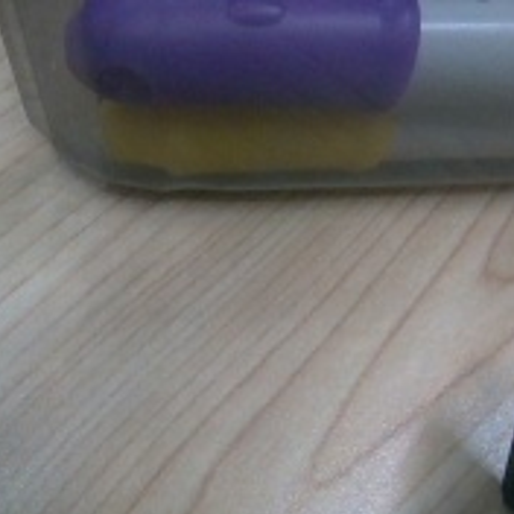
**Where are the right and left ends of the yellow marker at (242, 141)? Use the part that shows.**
(393, 143) and (100, 140)

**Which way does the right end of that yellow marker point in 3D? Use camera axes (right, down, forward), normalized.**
[0.98, 0.02, 0.18]

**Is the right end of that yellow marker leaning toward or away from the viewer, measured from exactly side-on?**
away

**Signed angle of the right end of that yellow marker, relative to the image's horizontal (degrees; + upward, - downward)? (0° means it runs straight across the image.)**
-1

